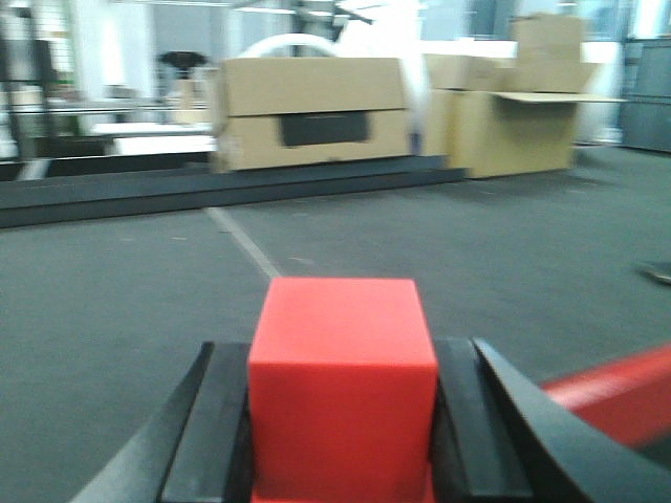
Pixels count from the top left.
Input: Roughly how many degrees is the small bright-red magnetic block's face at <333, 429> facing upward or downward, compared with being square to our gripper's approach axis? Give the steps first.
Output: Normal (right, down, forward): [-0.01, 0.40, -0.92]
Fingers: [-0.01, -0.39, 0.92]
Result: 0 deg
